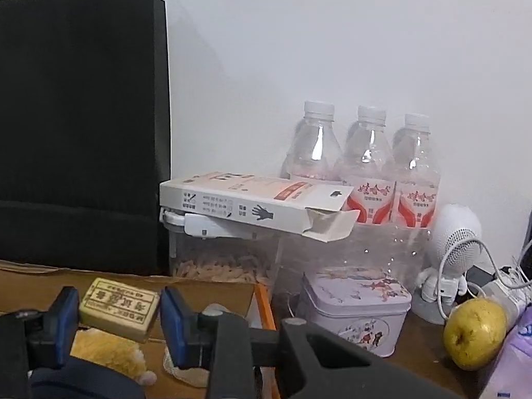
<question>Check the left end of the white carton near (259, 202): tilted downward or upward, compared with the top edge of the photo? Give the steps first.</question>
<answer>Ends: left (160, 186); right (357, 218)
Result: up</answer>
